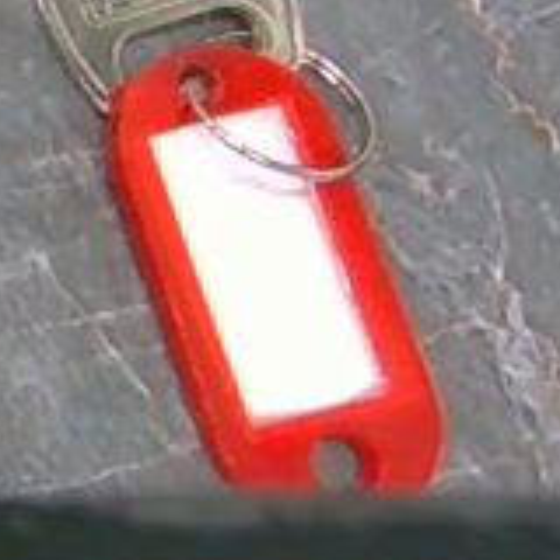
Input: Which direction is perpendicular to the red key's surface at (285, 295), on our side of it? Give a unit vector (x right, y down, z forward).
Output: x=0.59, y=-0.06, z=-0.81
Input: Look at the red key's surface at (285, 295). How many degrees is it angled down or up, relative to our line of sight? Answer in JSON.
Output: {"direction": "up", "degrees": 4}
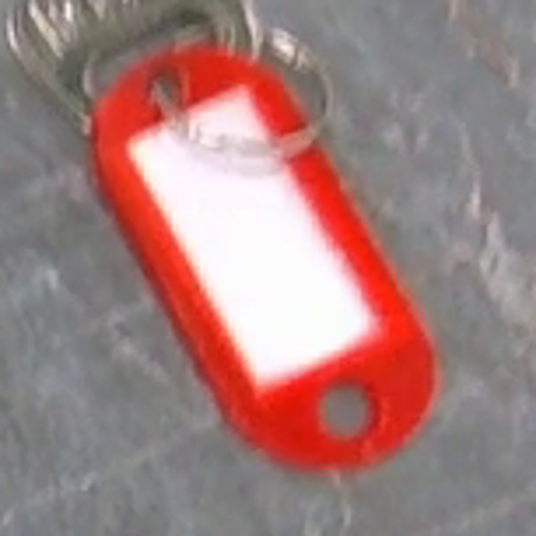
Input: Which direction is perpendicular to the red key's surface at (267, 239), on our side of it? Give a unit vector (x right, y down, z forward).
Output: x=0.43, y=-0.16, z=-0.89
